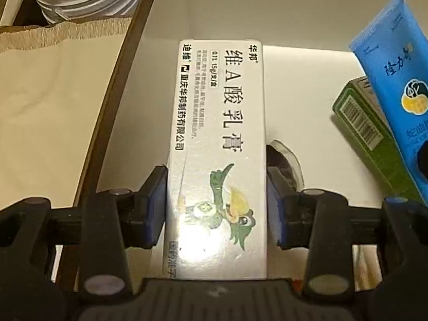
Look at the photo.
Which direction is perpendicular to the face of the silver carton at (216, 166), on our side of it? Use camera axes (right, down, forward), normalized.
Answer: x=-0.01, y=-0.29, z=-0.96
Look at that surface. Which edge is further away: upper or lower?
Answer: Upper
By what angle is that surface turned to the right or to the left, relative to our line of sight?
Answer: 1 degree left
